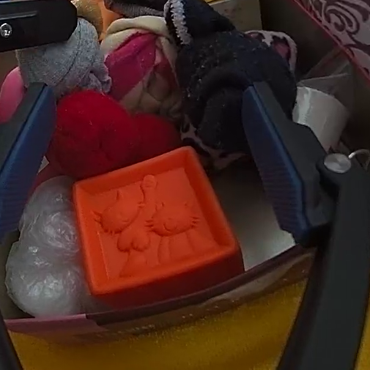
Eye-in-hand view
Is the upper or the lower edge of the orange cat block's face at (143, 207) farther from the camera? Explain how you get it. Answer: Normal (right, down, forward): [-0.16, -0.50, -0.85]
Result: The upper edge.
